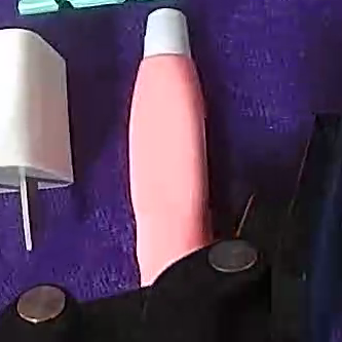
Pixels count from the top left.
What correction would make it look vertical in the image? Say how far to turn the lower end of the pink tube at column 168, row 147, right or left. turn it 1° left
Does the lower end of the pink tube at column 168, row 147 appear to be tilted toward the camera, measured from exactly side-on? yes
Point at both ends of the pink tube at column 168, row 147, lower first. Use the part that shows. column 175, row 284 and column 169, row 9
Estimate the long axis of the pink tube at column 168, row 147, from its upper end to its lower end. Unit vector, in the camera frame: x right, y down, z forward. x=0.01, y=0.98, z=-0.18
